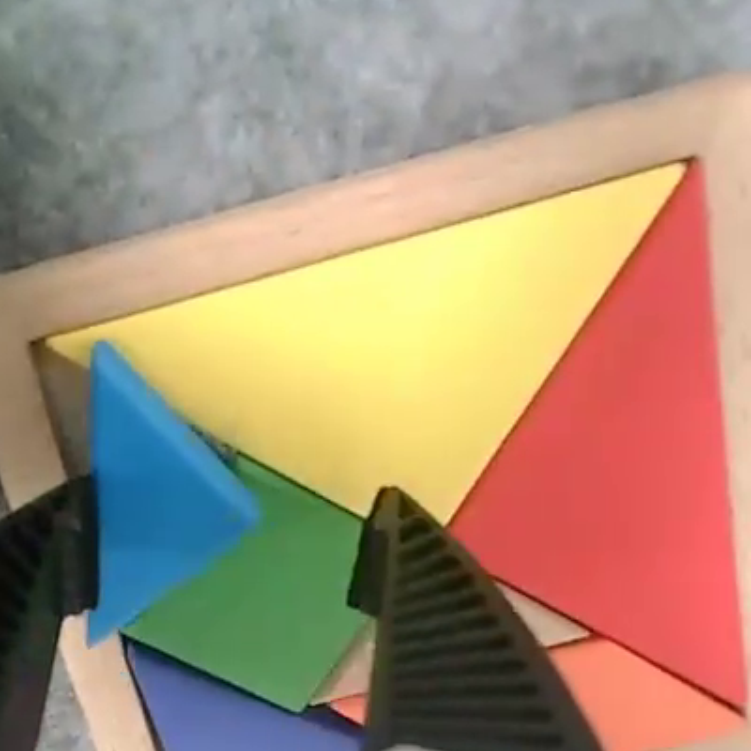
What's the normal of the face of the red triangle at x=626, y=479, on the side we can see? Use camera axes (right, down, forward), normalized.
x=0.32, y=0.26, z=-0.91
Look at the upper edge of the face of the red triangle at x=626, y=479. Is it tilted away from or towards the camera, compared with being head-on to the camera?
Towards.
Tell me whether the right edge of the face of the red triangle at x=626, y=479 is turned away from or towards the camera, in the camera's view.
Away.
